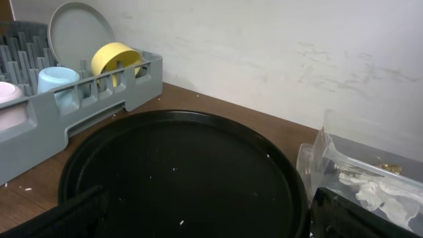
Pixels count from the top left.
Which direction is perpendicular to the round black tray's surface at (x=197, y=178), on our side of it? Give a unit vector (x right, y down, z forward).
x=0.17, y=-0.87, z=-0.47
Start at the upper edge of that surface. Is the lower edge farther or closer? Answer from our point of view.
closer
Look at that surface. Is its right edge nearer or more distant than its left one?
more distant
